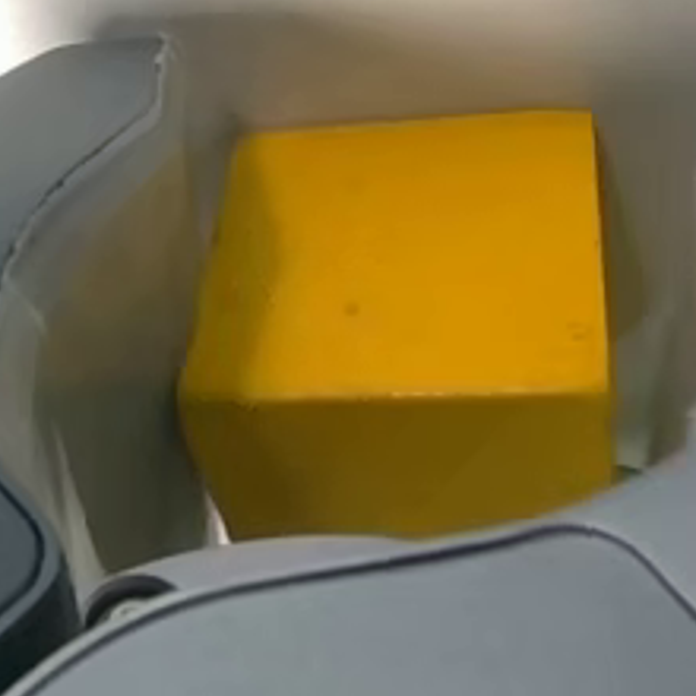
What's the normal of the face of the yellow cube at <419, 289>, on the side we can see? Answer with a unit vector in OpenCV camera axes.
(-0.15, -0.62, -0.77)
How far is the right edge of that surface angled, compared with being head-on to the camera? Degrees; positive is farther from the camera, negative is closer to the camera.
-9
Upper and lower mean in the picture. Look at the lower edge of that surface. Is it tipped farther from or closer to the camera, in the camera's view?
Closer to the camera
